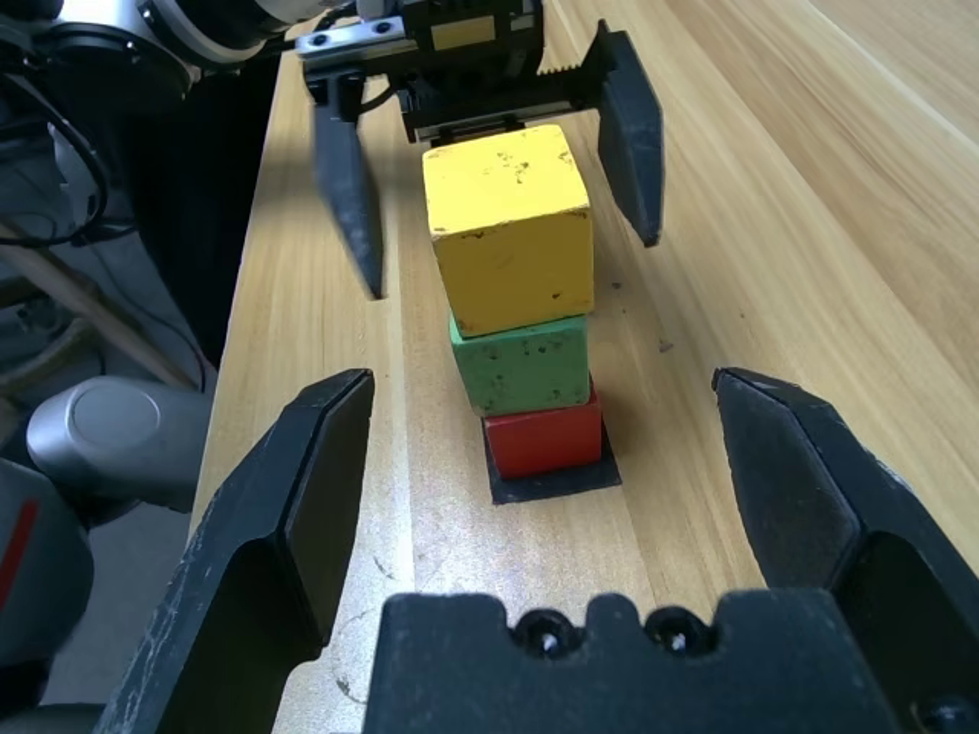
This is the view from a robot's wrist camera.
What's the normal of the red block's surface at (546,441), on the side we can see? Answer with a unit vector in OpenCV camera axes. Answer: [0.17, 0.73, -0.67]
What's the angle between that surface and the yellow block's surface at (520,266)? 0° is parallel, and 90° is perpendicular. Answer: 4°
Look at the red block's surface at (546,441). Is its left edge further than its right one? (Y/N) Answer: N
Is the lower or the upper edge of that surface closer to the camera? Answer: The upper edge
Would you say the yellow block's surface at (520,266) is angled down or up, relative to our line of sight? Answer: Down
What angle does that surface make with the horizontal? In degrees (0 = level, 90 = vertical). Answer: 89°
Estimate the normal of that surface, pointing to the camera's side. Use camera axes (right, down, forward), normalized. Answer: [0.11, 0.75, -0.65]
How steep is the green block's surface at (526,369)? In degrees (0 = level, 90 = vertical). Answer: 90°
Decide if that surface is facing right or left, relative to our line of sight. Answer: Right
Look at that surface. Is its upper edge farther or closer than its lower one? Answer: Closer
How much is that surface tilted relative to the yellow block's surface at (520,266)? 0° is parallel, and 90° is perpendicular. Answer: 2°
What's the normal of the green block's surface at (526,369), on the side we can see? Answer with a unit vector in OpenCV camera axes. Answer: [0.10, 0.78, -0.62]
